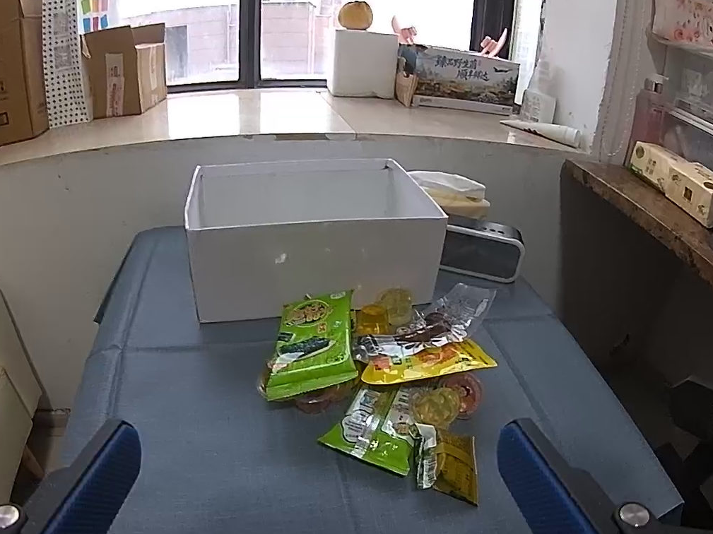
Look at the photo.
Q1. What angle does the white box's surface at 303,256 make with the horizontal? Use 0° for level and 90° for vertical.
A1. 90°.

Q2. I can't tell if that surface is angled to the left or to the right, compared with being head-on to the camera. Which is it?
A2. Right.

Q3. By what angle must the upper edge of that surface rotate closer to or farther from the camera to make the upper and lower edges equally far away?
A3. Turn it farther from the camera by 31°.

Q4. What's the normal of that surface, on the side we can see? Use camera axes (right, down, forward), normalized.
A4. x=0.25, y=0.52, z=-0.81

